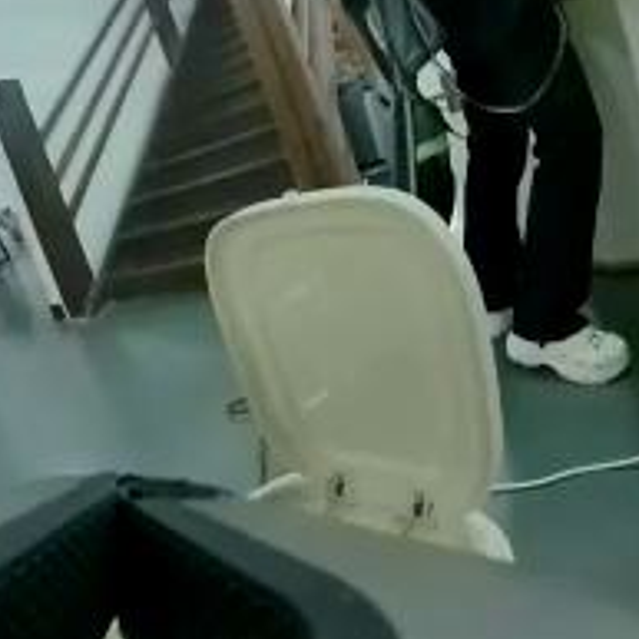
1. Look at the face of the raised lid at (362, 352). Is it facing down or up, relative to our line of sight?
down
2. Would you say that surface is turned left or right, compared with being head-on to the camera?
left
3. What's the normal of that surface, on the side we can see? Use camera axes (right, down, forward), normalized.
(-0.45, 0.47, -0.76)
